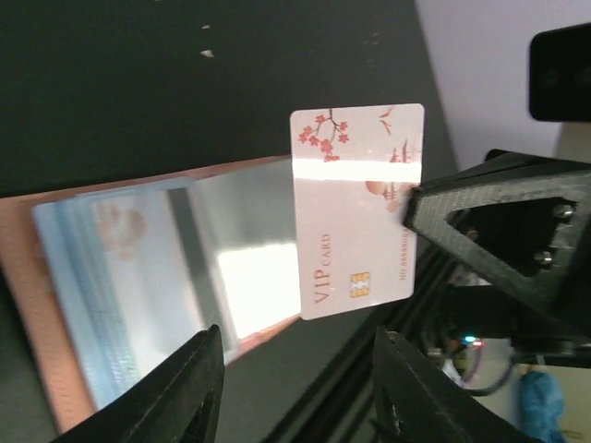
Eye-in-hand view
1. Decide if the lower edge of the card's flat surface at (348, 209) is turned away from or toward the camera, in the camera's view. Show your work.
Normal (right, down, forward): (0.28, 0.28, -0.92)
Result: Away
